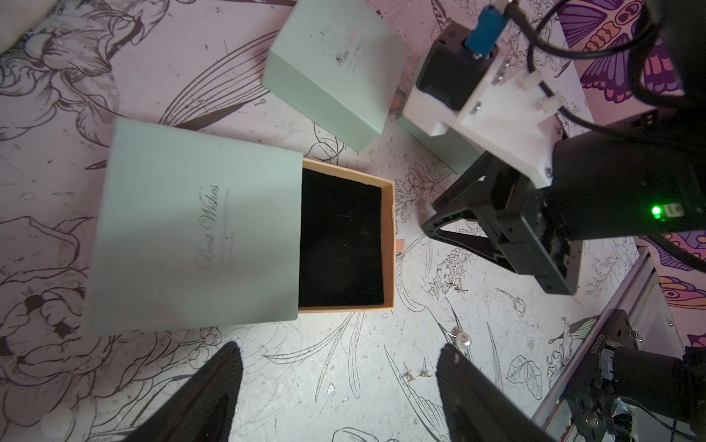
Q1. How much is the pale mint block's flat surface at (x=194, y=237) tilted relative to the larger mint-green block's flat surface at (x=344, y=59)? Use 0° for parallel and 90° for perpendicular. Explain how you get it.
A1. Normal (right, down, forward): [0.48, -0.13, -0.87]
Other normal: [0.47, -0.15, -0.87]
Result: 1 degree

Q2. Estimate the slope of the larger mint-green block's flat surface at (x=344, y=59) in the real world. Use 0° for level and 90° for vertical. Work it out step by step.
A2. Normal (right, down, forward): [0.47, -0.15, -0.87]
Up: [0.48, -0.14, -0.87]
Result: 1 degree

